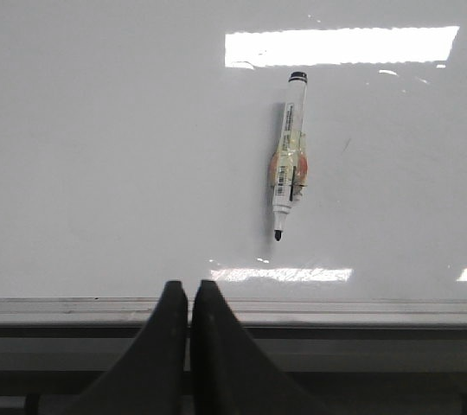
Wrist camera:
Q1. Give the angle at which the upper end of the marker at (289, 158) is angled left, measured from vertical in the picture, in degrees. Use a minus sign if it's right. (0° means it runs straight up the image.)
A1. -7

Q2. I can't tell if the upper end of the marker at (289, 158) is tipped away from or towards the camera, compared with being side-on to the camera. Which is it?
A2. away

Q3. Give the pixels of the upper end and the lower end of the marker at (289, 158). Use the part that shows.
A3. (299, 72) and (279, 240)

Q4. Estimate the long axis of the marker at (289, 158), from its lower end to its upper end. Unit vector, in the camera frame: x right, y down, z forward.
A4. [0.14, -0.98, 0.16]

